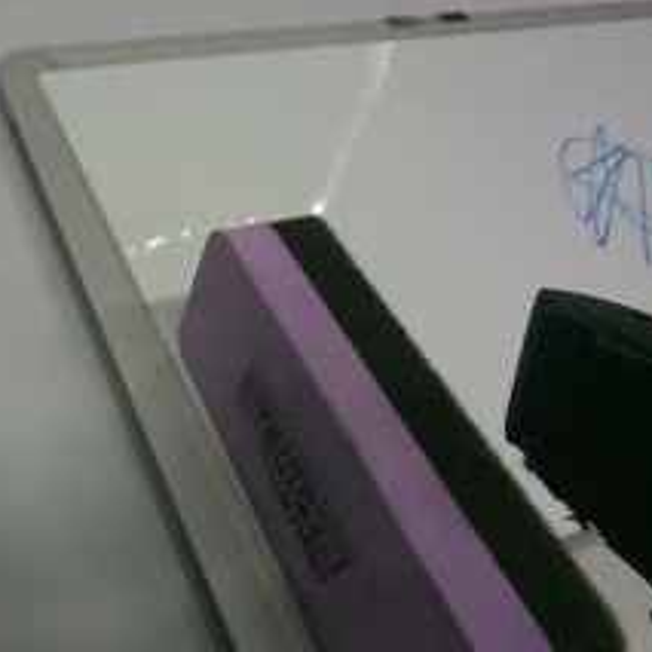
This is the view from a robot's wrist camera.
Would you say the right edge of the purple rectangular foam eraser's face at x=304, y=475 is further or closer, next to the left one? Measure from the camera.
Closer

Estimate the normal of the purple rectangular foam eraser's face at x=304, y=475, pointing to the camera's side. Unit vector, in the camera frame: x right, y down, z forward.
(-0.78, 0.16, -0.61)

